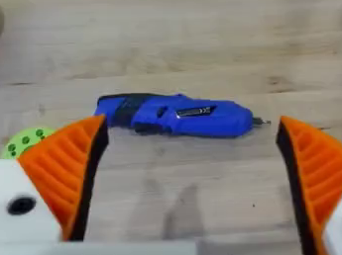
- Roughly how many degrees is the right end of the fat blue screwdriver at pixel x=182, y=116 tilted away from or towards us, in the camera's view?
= Towards by 6°.
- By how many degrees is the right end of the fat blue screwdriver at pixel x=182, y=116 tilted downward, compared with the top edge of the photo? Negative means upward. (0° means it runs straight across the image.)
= 5
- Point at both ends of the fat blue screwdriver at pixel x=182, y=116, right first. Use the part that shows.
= x=269, y=124 and x=95, y=109
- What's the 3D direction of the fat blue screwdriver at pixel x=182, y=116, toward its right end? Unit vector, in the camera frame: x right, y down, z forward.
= x=0.99, y=0.09, z=-0.13
